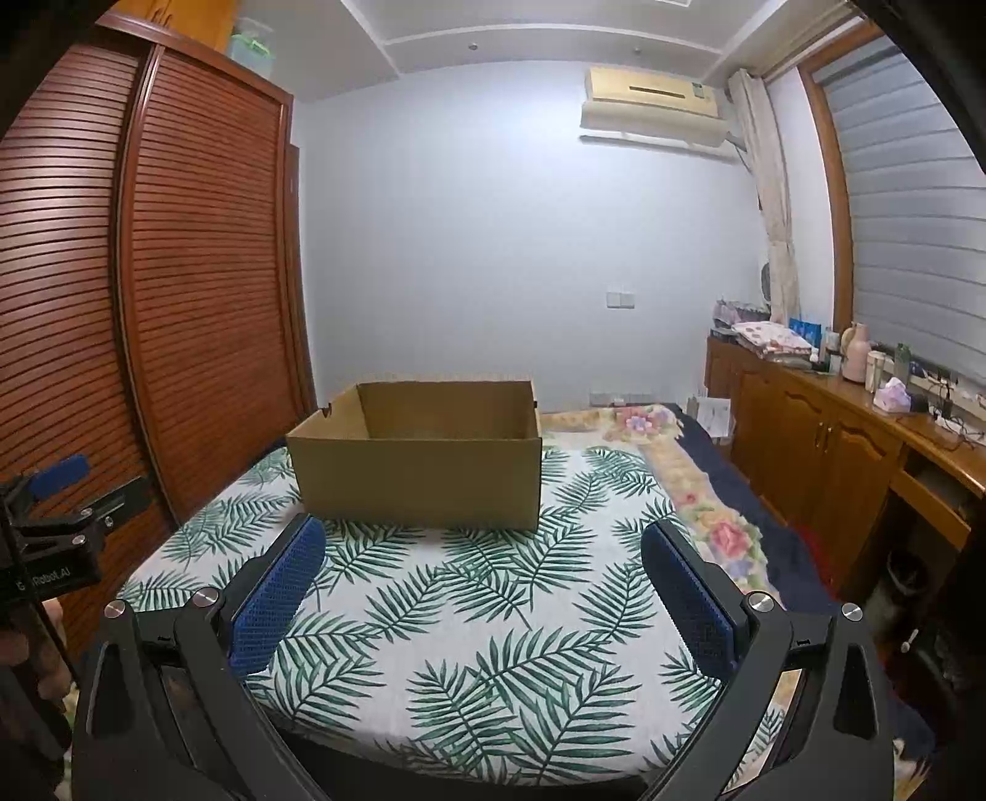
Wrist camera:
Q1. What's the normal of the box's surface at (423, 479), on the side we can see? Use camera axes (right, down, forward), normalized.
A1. [-0.05, 0.35, -0.93]

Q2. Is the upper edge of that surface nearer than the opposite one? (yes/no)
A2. yes

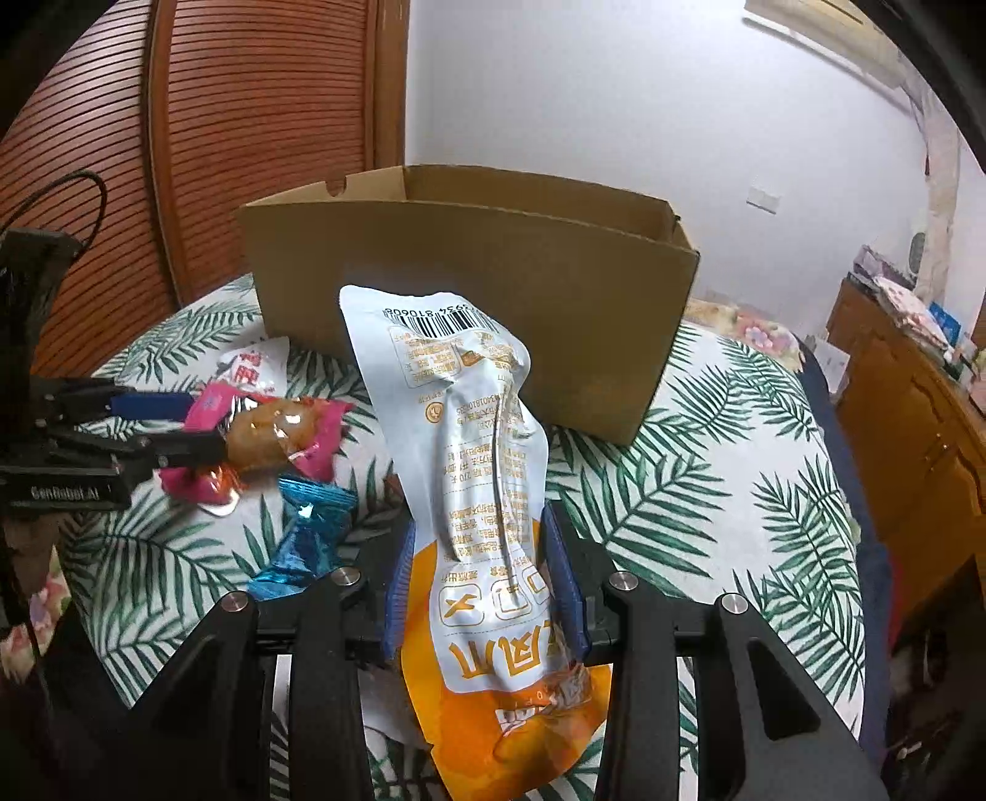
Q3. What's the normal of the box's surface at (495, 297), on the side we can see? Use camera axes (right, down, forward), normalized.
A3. [-0.36, 0.61, -0.71]

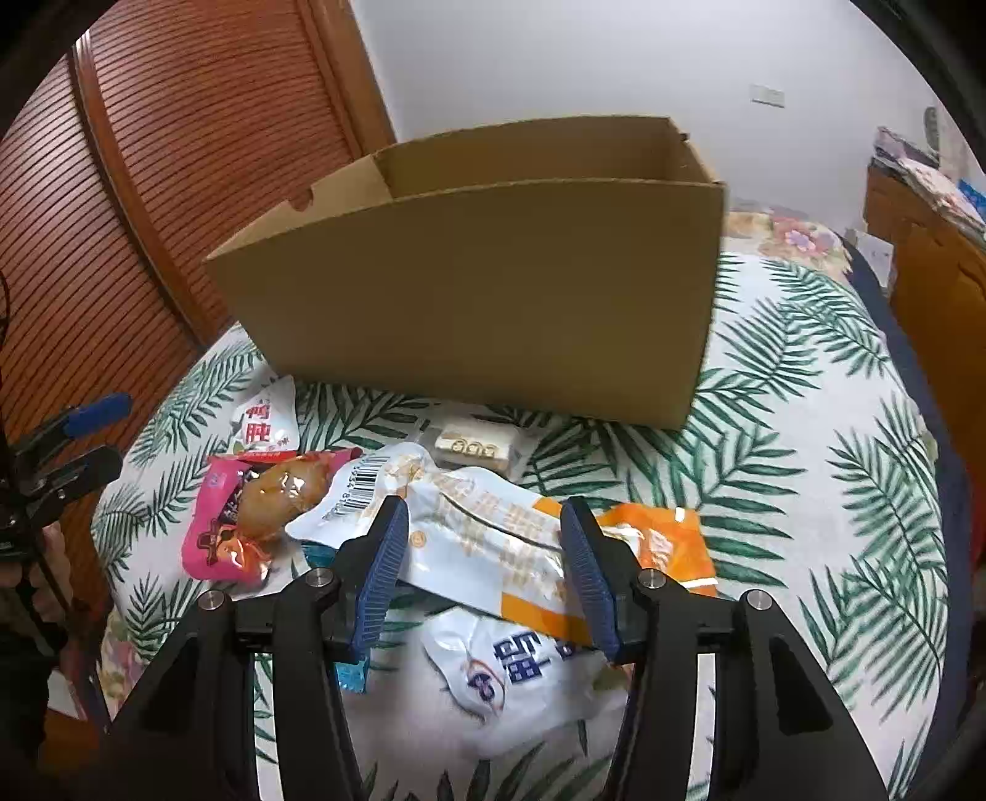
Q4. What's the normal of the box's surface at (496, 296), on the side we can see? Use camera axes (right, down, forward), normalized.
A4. [-0.32, 0.76, -0.57]

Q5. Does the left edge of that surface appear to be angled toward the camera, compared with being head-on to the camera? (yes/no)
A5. no

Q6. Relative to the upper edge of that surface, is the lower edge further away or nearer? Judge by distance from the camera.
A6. further away

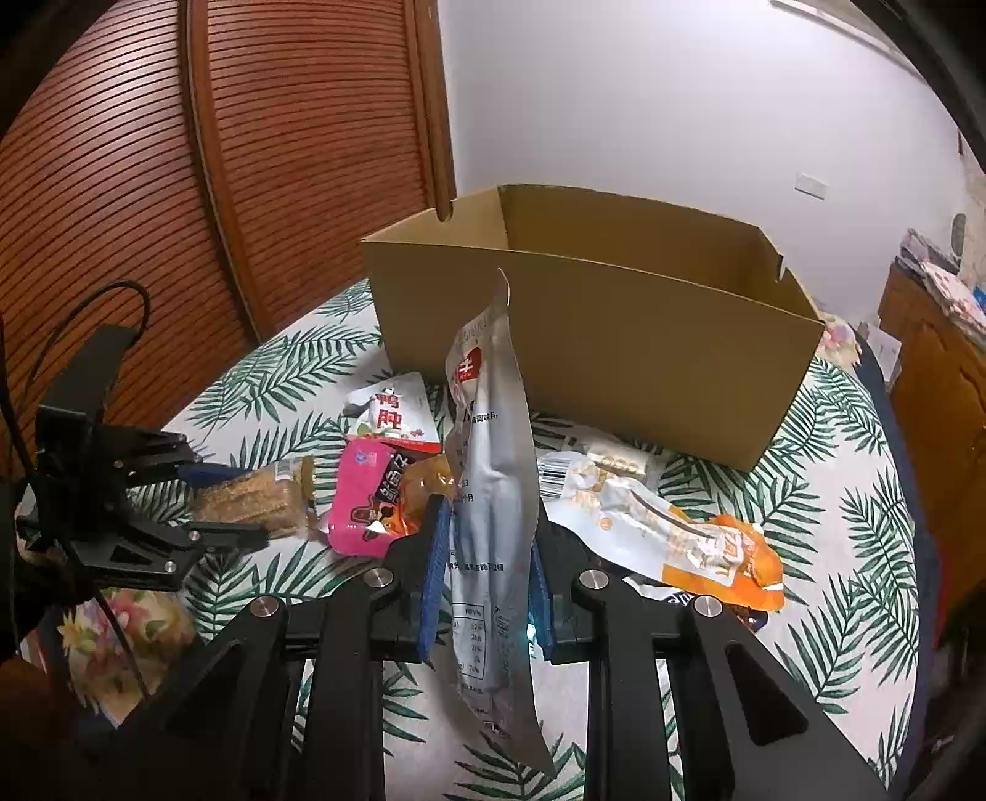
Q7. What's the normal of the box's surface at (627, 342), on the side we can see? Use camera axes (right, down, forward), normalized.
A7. [-0.43, 0.64, -0.63]

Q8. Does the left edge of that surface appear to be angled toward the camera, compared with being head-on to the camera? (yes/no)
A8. no

